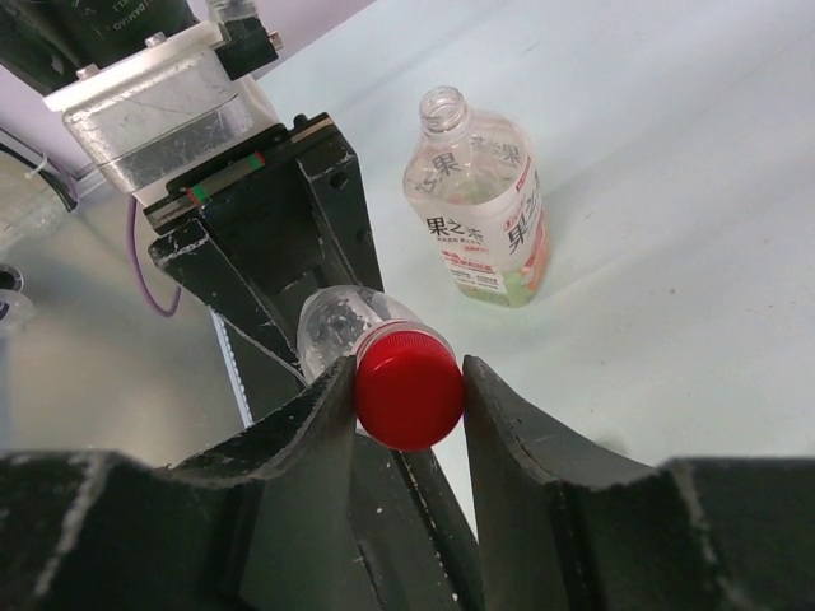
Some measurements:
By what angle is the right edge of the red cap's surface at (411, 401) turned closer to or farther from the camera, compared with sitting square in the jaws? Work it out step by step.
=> Normal (right, down, forward): x=0.11, y=0.17, z=-0.98
Line between the fingertips: x=1.00, y=-0.01, z=-0.02
Result: Farther by 7 deg.
